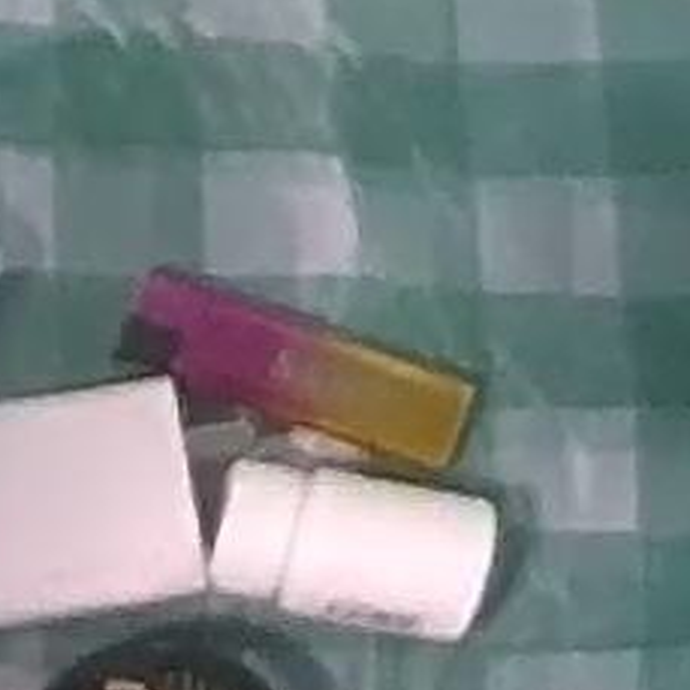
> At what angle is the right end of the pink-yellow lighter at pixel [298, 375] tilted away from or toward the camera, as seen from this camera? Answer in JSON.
{"direction": "away", "degrees": 5}
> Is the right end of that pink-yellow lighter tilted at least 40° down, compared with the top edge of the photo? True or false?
False
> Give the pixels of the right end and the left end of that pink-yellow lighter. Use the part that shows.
[470, 434] and [128, 311]
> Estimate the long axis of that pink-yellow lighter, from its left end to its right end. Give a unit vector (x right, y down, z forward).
[0.93, 0.35, 0.10]
